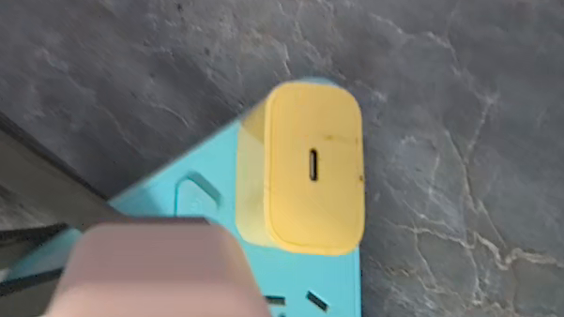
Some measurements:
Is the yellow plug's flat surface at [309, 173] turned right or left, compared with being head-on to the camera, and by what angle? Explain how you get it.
Normal (right, down, forward): x=0.29, y=-0.11, z=-0.95
Result: 19° right

